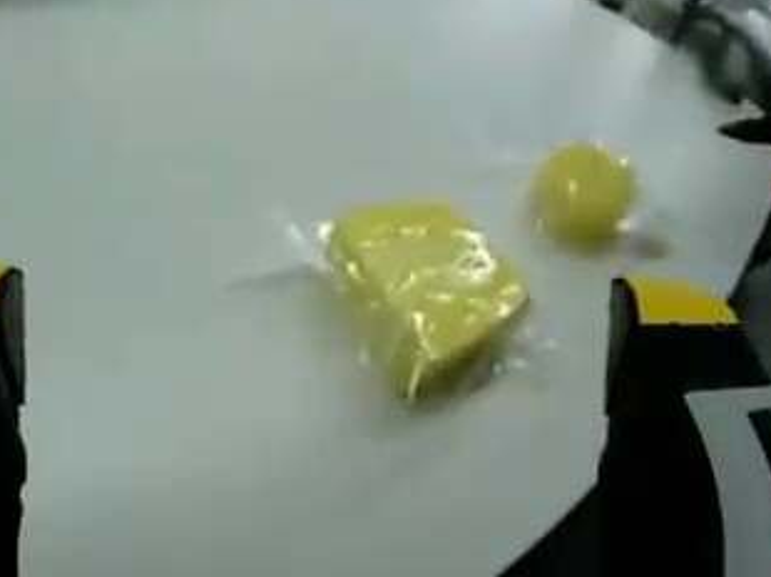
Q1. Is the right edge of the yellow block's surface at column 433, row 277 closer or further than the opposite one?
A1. further

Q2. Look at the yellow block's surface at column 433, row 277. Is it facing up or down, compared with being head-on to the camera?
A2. up

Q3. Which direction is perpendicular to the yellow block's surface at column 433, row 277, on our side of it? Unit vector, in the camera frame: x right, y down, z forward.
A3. [0.34, -0.57, -0.75]

